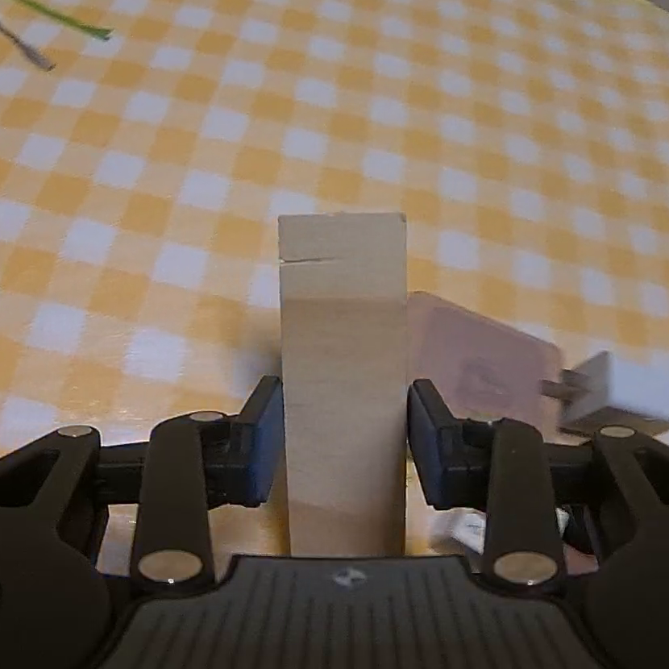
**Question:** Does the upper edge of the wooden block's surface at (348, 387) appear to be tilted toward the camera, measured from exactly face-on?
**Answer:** Yes

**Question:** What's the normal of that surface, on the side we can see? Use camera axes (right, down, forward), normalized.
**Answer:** (-0.01, 0.14, -0.99)

